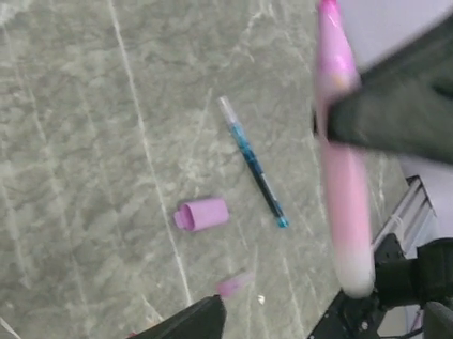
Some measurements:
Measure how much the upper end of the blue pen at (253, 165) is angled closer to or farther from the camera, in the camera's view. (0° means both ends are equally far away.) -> 0 deg
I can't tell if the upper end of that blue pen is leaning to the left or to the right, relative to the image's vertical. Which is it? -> To the left
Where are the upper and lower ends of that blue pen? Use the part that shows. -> (220, 97) and (284, 227)
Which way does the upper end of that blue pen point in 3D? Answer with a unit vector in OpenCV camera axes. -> (-0.44, -0.90, 0.01)
